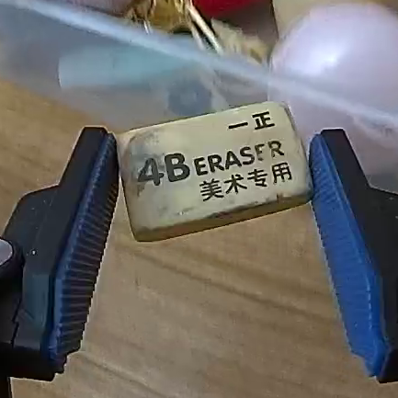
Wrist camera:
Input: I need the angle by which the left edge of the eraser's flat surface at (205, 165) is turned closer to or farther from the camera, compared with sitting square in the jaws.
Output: 1° closer to the camera.
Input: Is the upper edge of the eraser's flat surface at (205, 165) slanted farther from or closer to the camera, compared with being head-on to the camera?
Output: Farther from the camera.
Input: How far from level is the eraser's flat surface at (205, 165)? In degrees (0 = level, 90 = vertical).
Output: 17°.
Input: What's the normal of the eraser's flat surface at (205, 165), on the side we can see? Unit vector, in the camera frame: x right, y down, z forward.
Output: (0.01, -0.28, -0.96)
